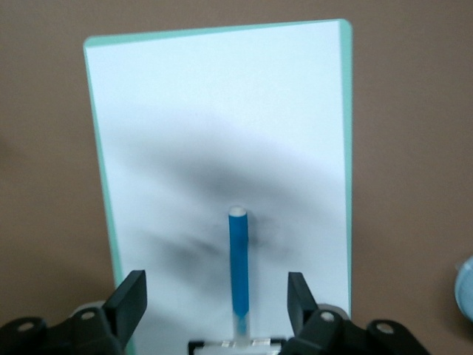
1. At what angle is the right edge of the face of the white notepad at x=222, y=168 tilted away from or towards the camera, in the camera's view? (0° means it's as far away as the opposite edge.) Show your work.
Normal (right, down, forward): [-0.03, 0.15, -0.99]
Result: Towards the camera by 5°.
